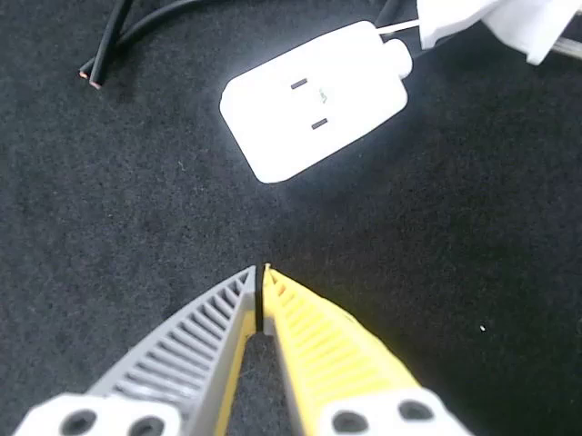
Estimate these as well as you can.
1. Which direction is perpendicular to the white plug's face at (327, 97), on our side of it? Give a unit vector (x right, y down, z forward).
x=0.08, y=-0.03, z=-1.00
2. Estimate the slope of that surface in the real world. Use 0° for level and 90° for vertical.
9°.
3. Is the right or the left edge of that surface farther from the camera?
Right.
